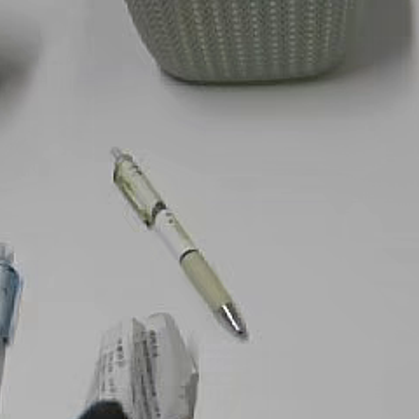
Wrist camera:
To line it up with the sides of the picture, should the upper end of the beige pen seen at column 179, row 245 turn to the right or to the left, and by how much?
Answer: turn it right by 37 degrees
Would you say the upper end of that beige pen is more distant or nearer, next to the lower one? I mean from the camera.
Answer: more distant
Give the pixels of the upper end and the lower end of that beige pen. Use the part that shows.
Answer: column 109, row 151 and column 247, row 336
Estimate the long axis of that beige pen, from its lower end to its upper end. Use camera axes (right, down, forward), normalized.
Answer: (-0.47, -0.60, 0.65)
